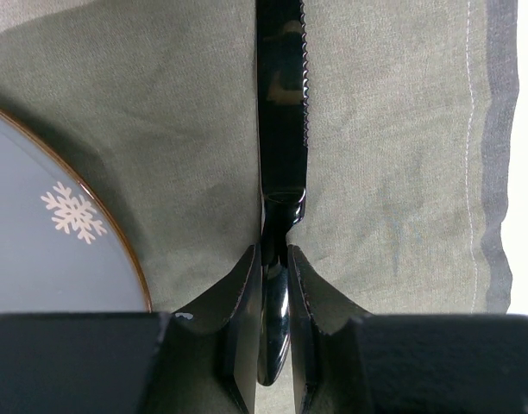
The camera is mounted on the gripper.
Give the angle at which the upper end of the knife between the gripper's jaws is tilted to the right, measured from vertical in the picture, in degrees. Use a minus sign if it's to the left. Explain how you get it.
Ends: upper 287,0; lower 272,385
Result: 2

